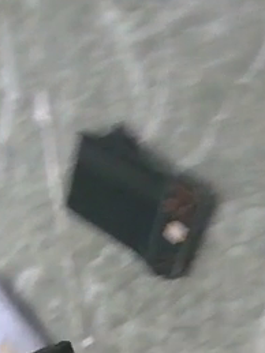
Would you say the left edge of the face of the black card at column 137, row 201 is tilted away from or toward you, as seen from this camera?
Away.
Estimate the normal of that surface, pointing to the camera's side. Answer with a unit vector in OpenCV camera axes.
[-0.73, -0.04, -0.69]
